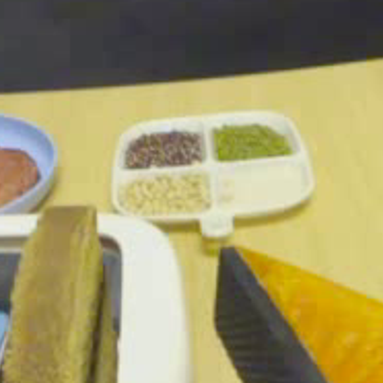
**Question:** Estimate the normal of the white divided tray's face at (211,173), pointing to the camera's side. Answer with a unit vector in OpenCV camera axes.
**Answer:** x=-0.08, y=-0.79, z=-0.61

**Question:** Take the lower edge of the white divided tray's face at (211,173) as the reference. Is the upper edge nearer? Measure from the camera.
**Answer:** No

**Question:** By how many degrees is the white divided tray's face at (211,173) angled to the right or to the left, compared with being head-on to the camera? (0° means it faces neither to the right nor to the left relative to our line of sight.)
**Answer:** To the left by 6 deg

